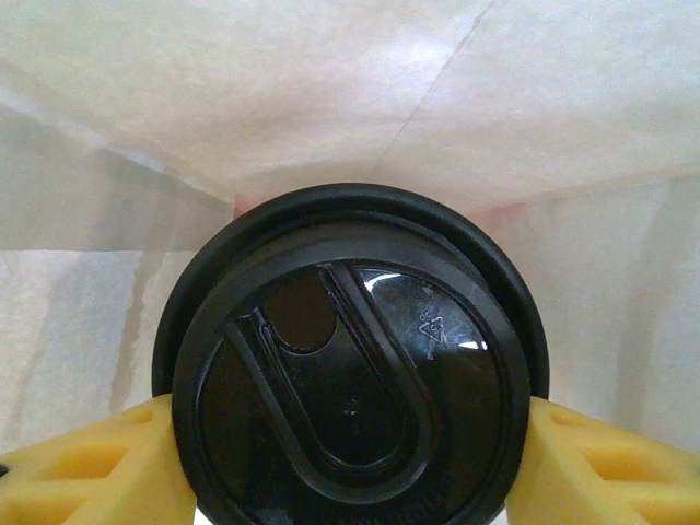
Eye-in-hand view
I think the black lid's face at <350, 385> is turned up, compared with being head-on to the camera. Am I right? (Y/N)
N

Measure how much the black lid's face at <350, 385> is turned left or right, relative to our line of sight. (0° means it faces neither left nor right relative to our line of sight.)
1° right.

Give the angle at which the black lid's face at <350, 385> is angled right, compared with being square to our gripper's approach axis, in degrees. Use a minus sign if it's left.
2

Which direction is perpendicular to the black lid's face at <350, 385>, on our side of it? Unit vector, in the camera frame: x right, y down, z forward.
x=0.02, y=0.10, z=-0.99

